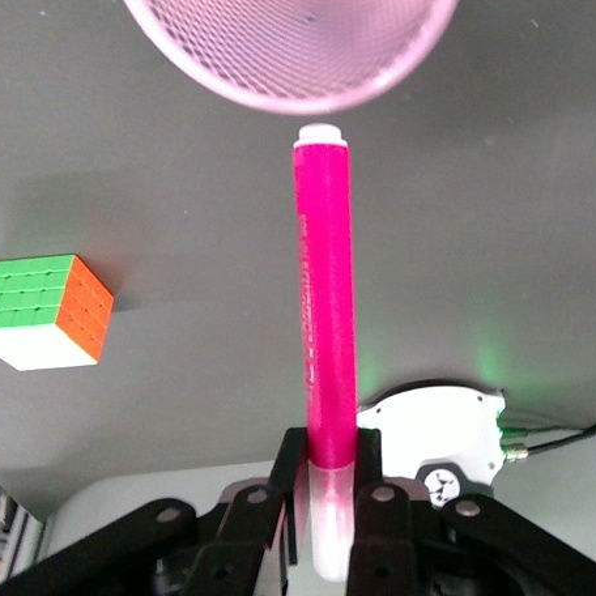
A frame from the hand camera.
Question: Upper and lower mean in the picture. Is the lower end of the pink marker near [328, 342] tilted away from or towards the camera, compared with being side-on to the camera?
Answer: away

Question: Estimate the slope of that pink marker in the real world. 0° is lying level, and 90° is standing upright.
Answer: 41°

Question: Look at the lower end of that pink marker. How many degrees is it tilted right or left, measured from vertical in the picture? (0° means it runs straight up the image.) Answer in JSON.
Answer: {"direction": "right", "degrees": 2}

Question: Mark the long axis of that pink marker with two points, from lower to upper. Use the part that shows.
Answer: [335, 580] and [323, 124]

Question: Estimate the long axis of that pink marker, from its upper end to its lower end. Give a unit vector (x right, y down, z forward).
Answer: x=0.04, y=0.96, z=0.27

